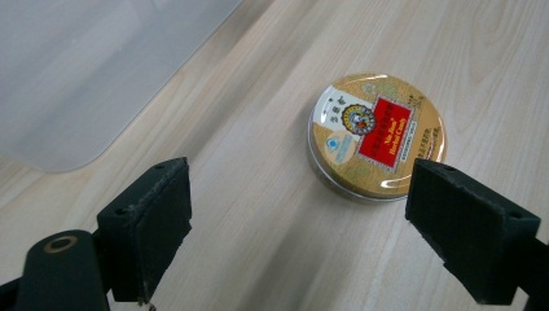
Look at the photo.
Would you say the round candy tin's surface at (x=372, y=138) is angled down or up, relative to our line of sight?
up

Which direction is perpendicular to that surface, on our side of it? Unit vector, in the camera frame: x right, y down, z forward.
x=0.05, y=-0.37, z=-0.93

